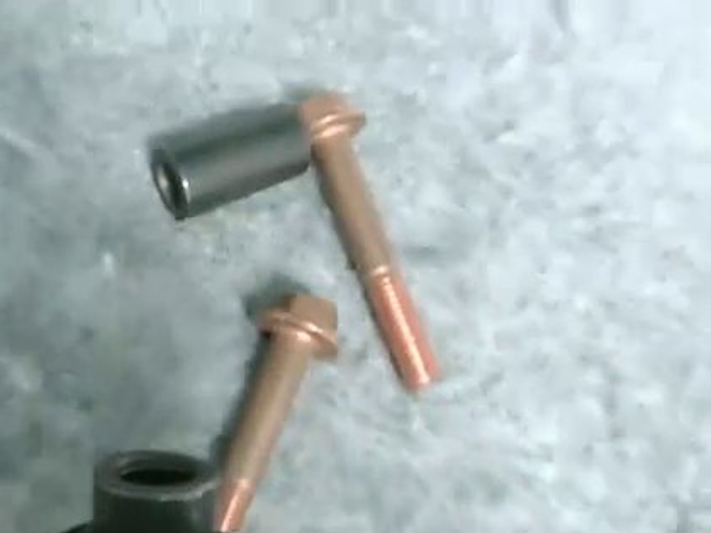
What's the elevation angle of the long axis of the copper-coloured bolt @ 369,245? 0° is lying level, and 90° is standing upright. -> 4°
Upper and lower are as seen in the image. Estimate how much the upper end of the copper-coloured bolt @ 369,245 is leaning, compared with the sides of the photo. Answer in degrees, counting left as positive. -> 21
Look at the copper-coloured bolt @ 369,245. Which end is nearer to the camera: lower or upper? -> Lower
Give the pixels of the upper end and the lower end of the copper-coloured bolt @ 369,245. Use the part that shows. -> 312,95 and 422,387
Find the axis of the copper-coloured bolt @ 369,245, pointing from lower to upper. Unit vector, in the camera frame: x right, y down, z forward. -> (-0.36, -0.91, 0.19)
